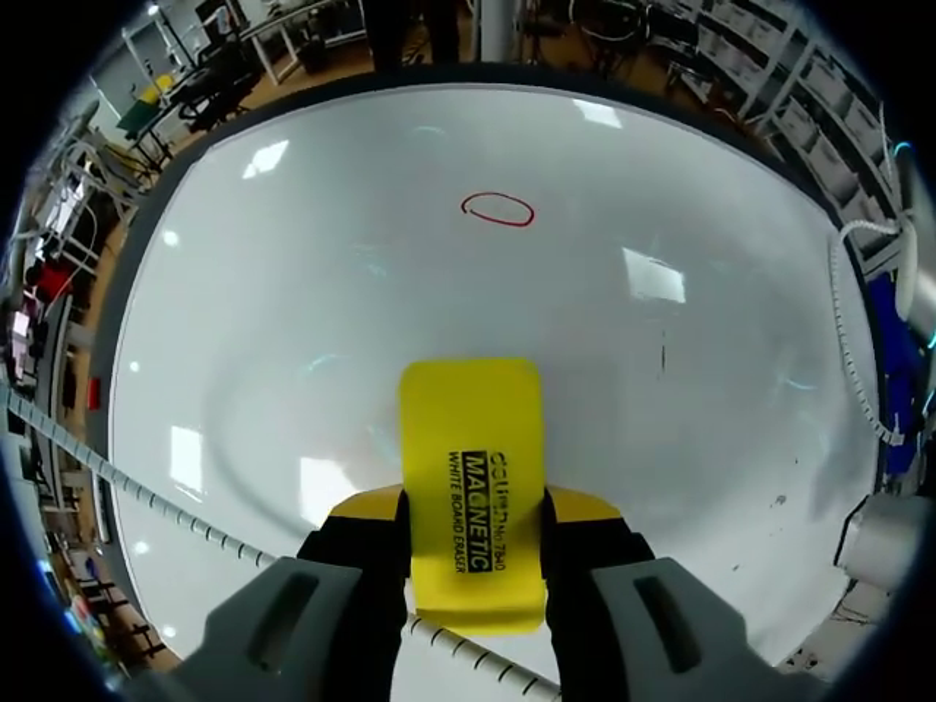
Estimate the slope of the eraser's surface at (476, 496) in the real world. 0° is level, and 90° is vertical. 1 deg
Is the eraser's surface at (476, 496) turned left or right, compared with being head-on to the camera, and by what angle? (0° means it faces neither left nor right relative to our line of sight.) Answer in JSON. {"direction": "none", "degrees": 0}
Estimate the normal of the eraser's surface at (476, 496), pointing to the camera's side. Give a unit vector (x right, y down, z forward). (-0.03, -0.25, -0.97)
